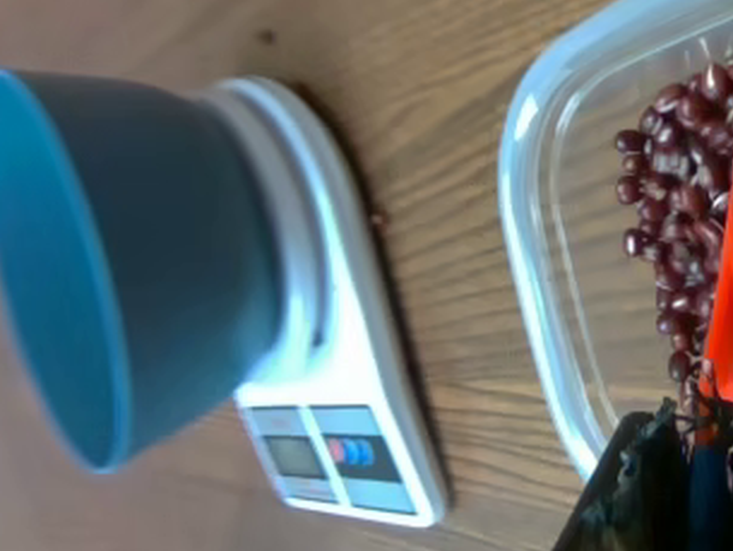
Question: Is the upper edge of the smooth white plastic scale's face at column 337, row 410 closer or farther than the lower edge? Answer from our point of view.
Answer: closer

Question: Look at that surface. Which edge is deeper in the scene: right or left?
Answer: left

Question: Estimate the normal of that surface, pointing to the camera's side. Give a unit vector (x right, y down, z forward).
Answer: [-0.82, 0.33, -0.46]

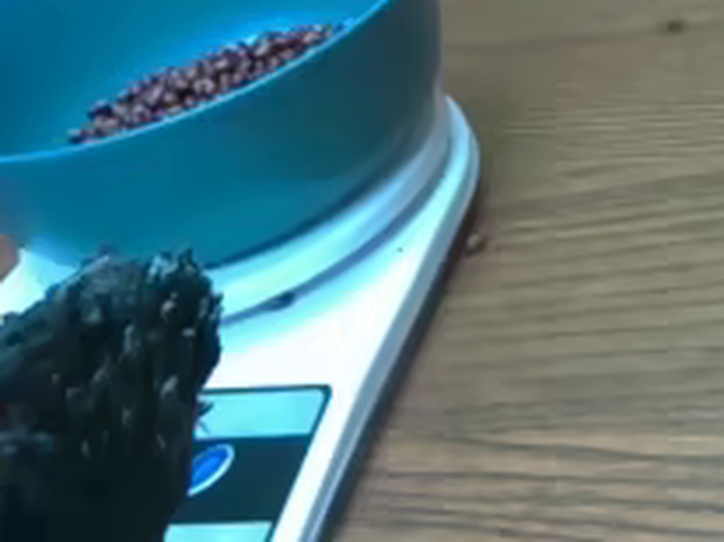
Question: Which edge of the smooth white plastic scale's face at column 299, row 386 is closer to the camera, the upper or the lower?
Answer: lower

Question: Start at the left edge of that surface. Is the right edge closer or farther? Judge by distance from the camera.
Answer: closer

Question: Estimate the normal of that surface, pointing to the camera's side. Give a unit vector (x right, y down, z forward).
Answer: [-0.33, -0.68, -0.66]

